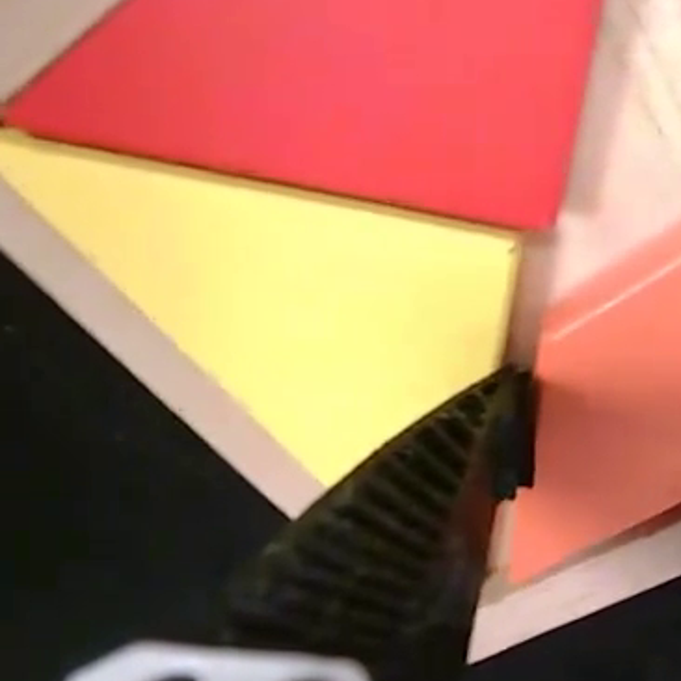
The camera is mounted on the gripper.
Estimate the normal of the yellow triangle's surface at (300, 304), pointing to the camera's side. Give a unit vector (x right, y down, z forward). x=-0.27, y=0.56, z=-0.78
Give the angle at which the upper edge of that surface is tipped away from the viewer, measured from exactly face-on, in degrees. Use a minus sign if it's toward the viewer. -34
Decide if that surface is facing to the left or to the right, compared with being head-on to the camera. to the left
